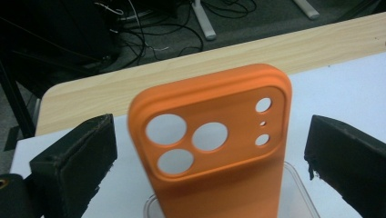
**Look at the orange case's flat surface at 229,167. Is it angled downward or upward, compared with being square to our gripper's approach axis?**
Down.

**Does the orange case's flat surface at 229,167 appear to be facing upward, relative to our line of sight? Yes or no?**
No.

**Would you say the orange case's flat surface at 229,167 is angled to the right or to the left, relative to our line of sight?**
Right.

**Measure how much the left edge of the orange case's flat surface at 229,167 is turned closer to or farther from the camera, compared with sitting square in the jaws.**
11° closer.

